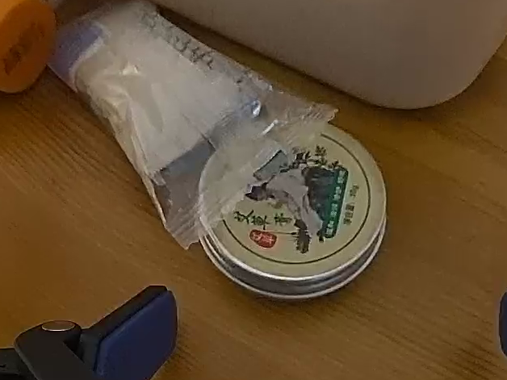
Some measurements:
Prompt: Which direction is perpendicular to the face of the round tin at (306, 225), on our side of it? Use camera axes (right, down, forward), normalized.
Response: (-0.01, -0.38, -0.93)

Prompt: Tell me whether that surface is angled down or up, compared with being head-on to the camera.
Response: up

